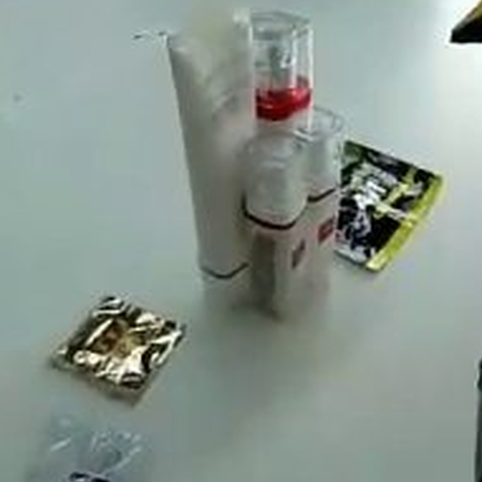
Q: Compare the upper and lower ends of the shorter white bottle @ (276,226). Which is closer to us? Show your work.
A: Ends: upper (272,136); lower (277,316)
Axis, lower to upper (right, down, forward): x=-0.06, y=-0.78, z=-0.63
Result: upper
